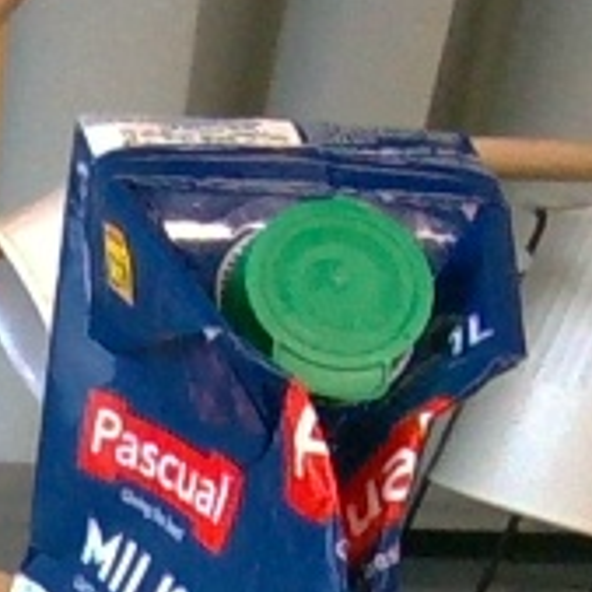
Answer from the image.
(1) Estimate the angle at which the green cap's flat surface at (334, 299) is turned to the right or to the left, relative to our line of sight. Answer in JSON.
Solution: {"direction": "right", "degrees": 20}
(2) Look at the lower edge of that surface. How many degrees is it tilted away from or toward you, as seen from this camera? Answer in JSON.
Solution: {"direction": "toward", "degrees": 29}
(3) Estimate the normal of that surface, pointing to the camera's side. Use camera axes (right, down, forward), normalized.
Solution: (0.28, -0.47, -0.84)
